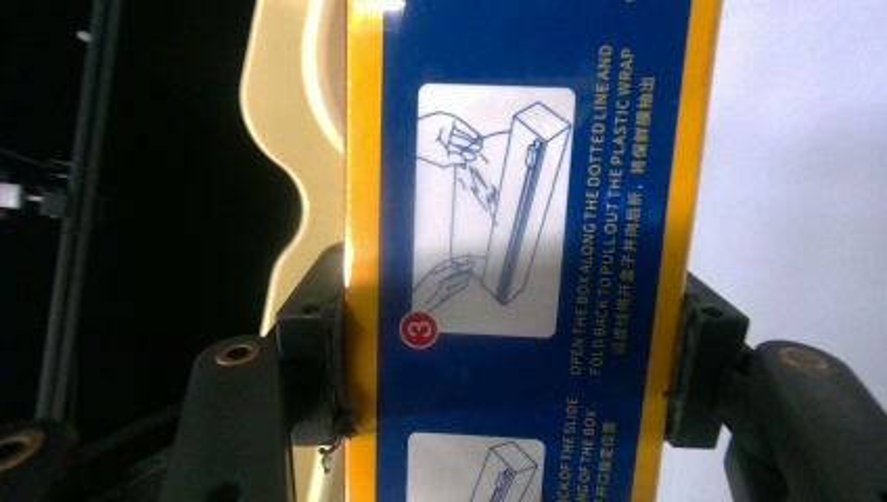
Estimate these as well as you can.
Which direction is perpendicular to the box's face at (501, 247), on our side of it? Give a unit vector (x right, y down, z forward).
(-0.10, 0.18, -0.98)
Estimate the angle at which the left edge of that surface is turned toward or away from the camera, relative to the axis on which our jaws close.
Away from the camera by 6°.
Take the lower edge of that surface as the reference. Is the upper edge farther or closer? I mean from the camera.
Closer.
